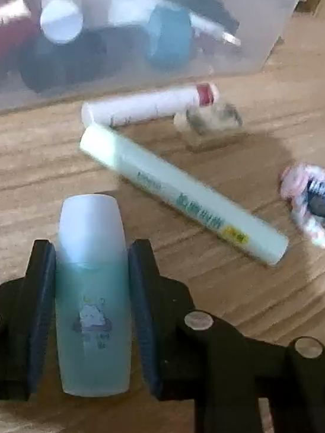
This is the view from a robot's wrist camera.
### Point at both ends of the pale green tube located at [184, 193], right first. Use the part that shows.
[281, 256] and [85, 131]

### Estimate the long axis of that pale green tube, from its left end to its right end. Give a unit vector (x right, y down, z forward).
[0.84, 0.54, -0.02]

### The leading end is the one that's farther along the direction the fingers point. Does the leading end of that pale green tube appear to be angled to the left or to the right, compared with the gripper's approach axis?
to the left

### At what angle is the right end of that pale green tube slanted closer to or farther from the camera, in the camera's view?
0 degrees

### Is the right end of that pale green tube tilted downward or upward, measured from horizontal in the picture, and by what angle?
downward by 32 degrees

